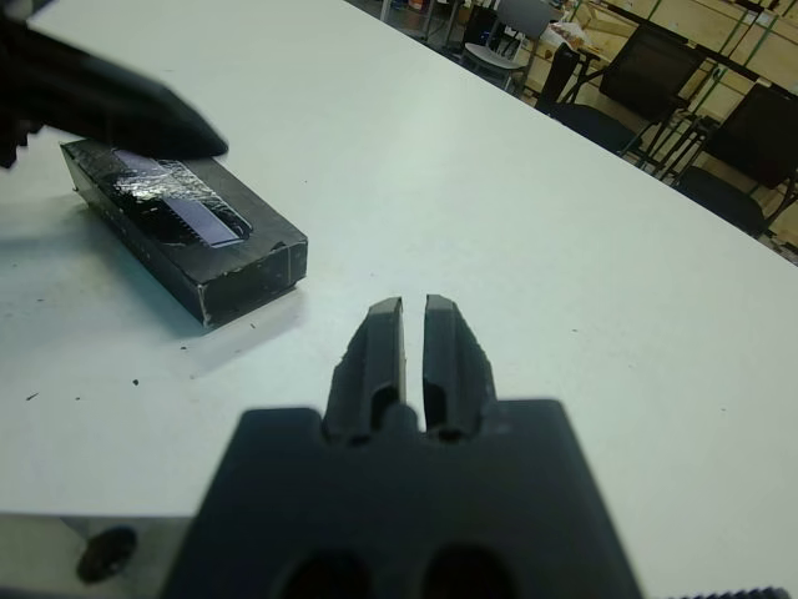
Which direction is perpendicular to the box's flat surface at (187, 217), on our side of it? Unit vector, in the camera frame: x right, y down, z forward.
[0.25, -0.66, -0.71]
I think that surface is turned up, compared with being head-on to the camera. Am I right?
yes
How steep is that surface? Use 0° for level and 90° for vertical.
2 deg
